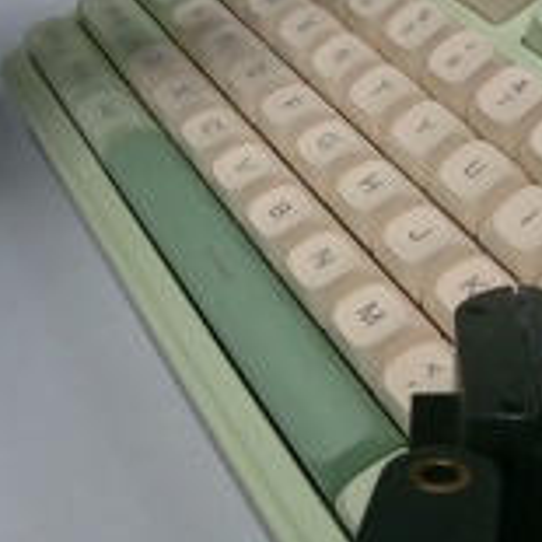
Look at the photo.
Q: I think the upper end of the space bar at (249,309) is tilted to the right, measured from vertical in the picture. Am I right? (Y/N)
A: N
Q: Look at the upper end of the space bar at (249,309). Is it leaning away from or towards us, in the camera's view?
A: away
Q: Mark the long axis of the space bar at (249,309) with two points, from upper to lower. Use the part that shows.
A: (124,134) and (367,471)
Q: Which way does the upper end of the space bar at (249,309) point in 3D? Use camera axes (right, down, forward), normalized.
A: [-0.43, -0.56, 0.71]
